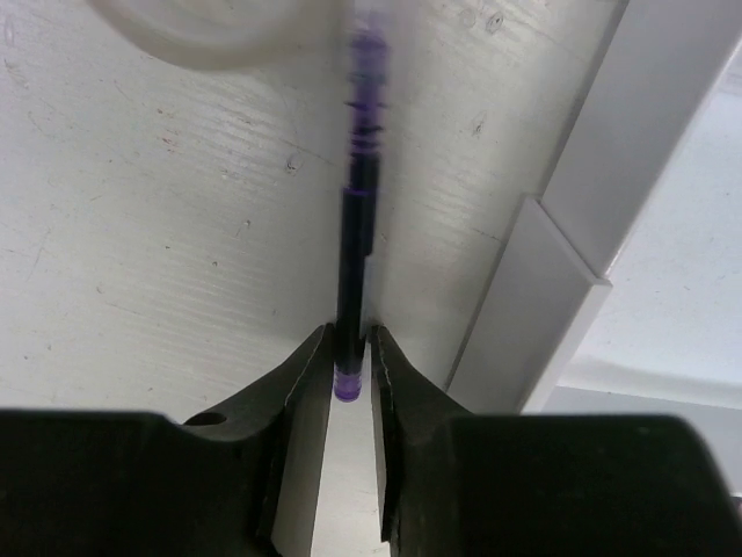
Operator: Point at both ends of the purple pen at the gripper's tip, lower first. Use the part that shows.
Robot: (342,400) and (376,13)
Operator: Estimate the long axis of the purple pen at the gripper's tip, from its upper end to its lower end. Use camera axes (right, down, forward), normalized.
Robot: [-0.10, 0.84, 0.53]
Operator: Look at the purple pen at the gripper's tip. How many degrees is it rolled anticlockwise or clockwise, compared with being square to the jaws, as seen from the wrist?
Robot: 5° clockwise.
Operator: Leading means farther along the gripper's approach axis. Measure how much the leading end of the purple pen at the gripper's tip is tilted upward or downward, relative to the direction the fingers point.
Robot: 72° up.
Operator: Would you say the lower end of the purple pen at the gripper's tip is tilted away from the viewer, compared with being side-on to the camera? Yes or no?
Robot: Yes.
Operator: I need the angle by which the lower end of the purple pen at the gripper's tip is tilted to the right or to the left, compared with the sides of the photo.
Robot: 5° left.
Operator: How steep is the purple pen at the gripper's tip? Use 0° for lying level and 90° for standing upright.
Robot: 1°.
